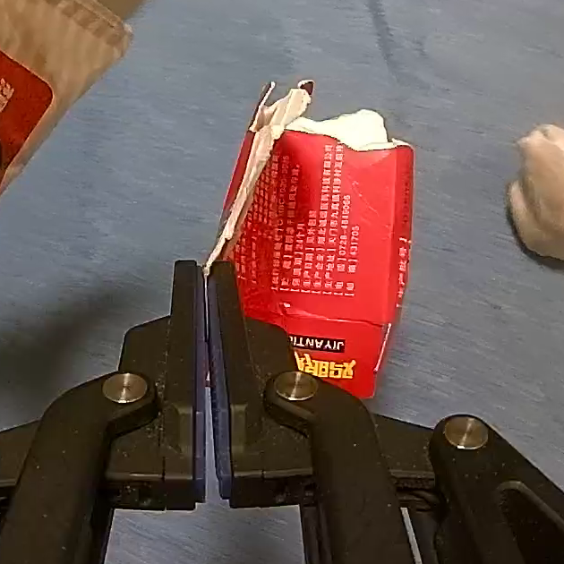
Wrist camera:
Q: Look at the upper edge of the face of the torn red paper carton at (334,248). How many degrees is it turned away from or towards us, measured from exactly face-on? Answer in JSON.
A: {"direction": "away", "degrees": 3}
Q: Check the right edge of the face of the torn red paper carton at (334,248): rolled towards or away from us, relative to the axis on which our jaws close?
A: towards
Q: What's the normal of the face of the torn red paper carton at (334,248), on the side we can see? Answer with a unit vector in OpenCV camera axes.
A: x=0.02, y=0.00, z=-1.00
